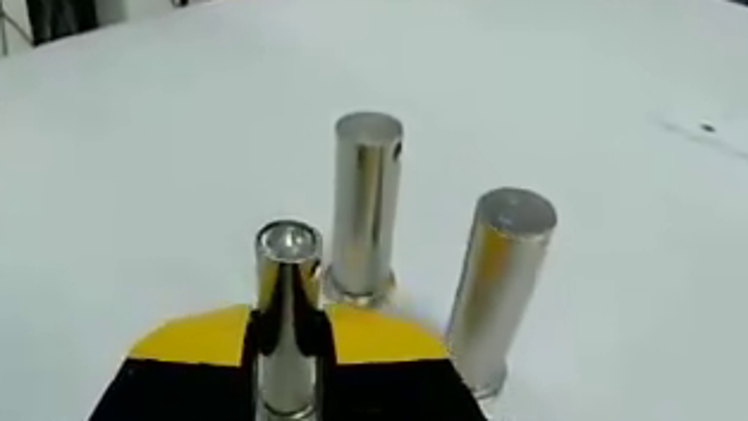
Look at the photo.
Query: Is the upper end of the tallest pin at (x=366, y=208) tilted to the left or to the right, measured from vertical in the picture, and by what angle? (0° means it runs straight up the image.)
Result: 6 degrees to the right
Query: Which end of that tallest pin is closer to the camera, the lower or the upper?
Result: the upper end
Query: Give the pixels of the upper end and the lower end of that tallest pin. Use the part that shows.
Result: (x=375, y=111) and (x=354, y=304)
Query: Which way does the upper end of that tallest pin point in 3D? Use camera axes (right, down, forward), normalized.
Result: x=0.09, y=-0.79, z=-0.60
